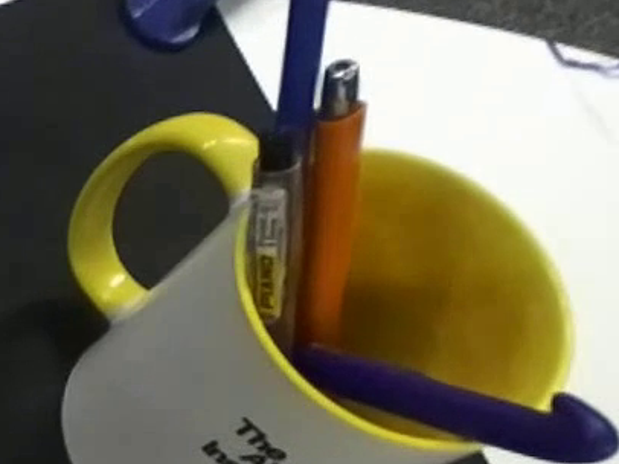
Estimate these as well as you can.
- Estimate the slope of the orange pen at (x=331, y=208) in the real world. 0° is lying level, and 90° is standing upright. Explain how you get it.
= Ends: lower (x=317, y=347); upper (x=346, y=60)
Axis, upper to lower (right, down, forward): x=-0.01, y=0.74, z=0.68
Up: x=0.53, y=-0.49, z=-0.69
Result: 56°.
